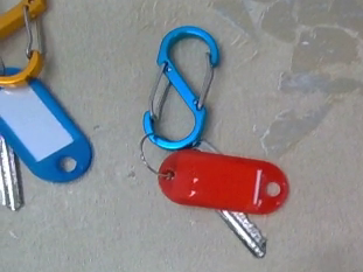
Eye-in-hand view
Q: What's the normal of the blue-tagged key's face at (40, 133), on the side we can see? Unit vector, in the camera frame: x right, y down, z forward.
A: [-0.13, -0.30, -0.95]
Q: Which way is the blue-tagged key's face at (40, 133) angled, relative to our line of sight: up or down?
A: up
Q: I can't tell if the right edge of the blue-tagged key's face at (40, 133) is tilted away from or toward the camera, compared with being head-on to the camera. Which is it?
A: toward the camera
